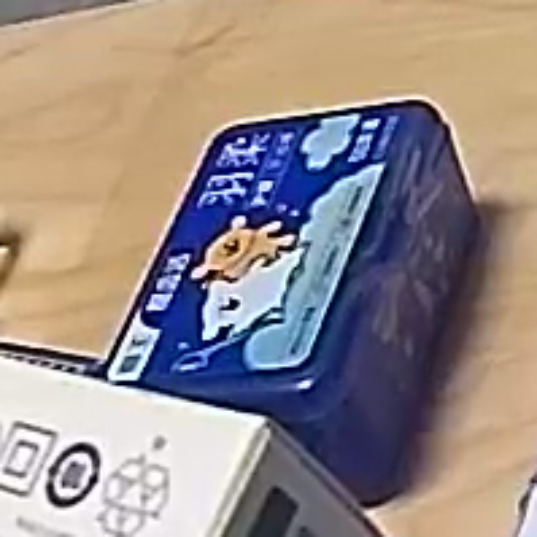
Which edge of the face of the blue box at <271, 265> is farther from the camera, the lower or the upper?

the upper edge

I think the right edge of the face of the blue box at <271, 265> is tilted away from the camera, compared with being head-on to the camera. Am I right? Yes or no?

no

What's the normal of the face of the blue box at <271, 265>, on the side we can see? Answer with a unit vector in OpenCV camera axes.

[-0.40, -0.73, -0.55]

